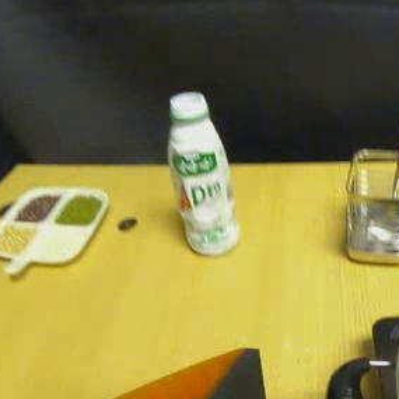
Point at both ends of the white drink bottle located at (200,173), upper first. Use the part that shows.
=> (187,92) and (217,254)
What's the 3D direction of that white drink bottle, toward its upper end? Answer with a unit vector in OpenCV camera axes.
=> [-0.16, -0.90, -0.42]
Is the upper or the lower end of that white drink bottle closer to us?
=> Upper
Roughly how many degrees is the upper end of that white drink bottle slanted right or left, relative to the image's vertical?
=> 10° left
